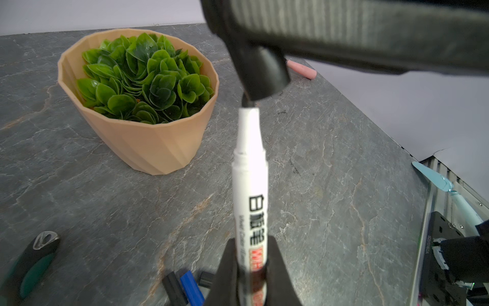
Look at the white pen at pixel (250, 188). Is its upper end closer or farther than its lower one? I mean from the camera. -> closer
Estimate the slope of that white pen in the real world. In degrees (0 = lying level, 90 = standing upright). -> 44 degrees
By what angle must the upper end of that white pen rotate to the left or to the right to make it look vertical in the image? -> 0 degrees
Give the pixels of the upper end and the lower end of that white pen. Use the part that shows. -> (250, 95) and (251, 305)
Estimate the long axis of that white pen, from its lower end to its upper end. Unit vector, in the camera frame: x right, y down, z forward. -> x=-0.01, y=-0.97, z=-0.23
